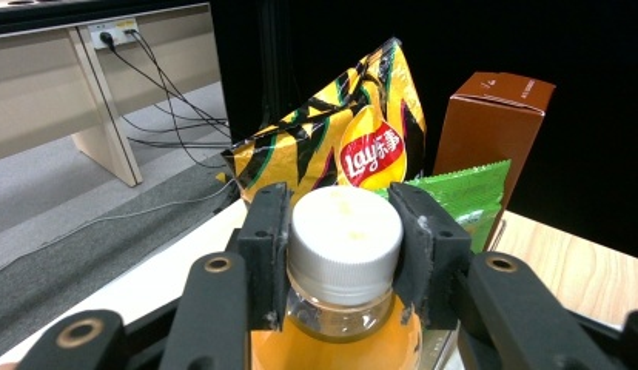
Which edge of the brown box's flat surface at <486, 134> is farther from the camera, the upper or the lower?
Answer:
lower
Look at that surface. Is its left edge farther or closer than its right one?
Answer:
farther
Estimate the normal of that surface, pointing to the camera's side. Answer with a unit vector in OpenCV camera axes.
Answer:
(-0.56, 0.49, -0.67)
